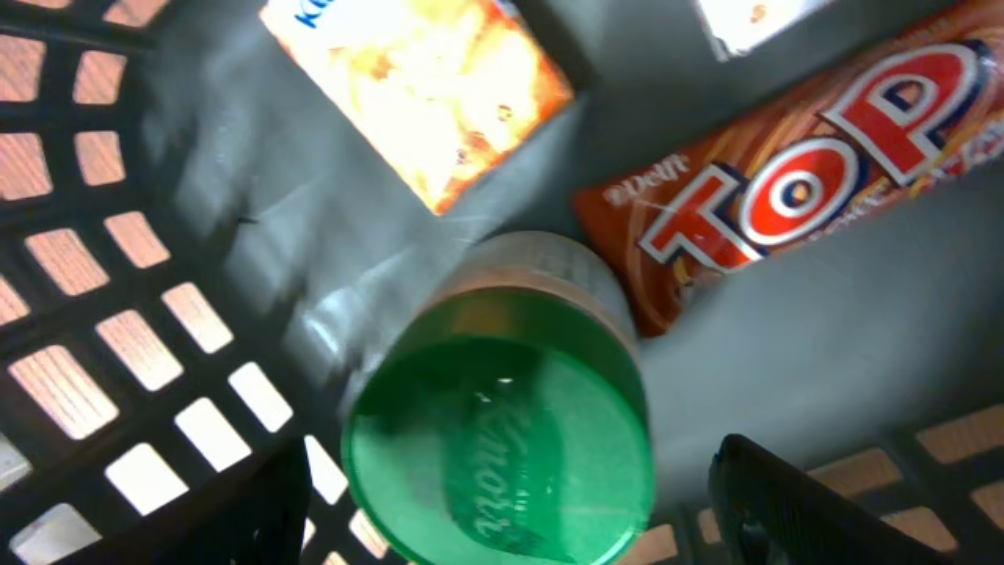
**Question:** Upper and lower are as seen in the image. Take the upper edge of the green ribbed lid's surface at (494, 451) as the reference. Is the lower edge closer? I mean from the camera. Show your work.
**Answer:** Normal (right, down, forward): (-0.14, 0.28, -0.95)
Result: no

